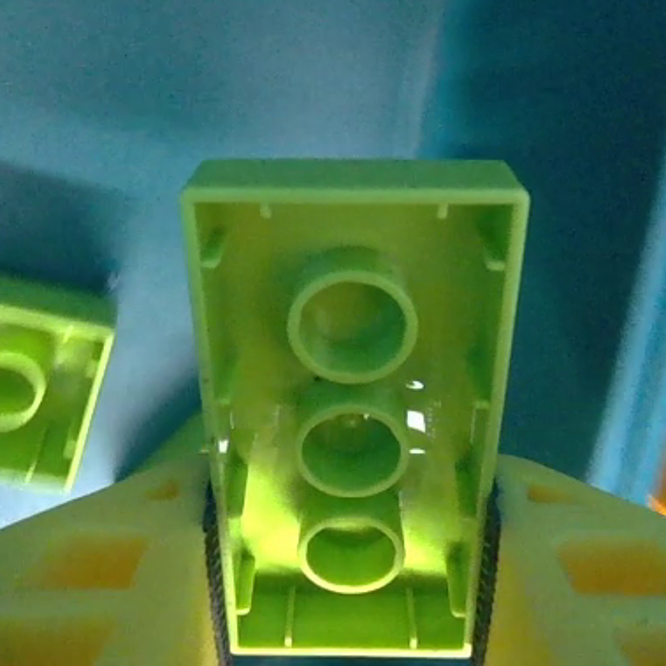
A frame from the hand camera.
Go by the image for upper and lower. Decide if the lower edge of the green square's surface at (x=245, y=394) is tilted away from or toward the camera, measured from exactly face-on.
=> away
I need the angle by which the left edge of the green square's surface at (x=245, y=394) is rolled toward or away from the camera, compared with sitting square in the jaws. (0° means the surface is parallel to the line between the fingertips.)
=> 1 deg toward
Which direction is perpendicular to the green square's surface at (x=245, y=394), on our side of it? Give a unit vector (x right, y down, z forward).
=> x=-0.01, y=0.44, z=-0.90
